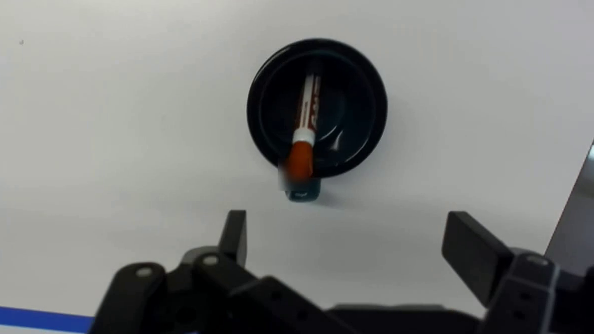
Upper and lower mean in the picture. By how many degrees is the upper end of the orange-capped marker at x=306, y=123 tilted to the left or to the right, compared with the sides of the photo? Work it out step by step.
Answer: Ends: upper x=314, y=61; lower x=298, y=182
Result: 8° to the right
